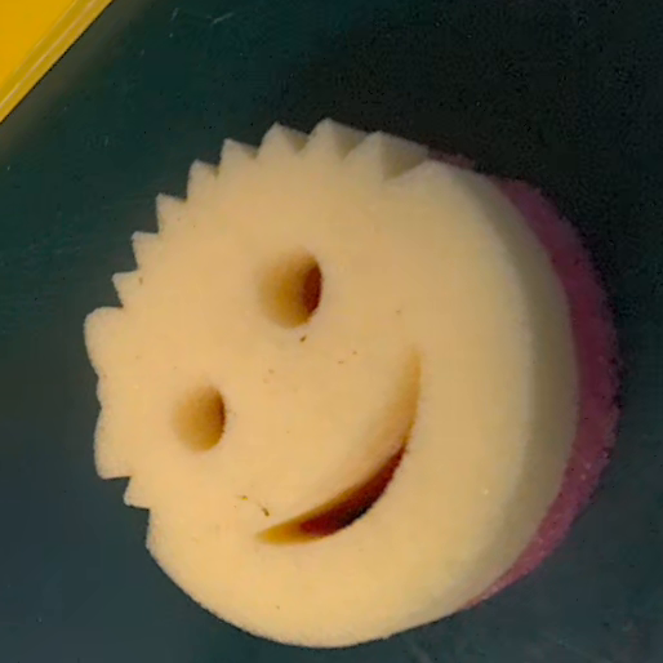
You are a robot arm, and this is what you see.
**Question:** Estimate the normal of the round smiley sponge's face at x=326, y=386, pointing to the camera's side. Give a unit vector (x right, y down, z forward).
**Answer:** [-0.52, 0.01, -0.85]

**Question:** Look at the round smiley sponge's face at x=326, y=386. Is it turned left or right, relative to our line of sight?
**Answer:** Left.

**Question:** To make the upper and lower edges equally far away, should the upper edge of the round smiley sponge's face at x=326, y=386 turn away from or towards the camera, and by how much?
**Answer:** Turn it away from the camera by 3 degrees.

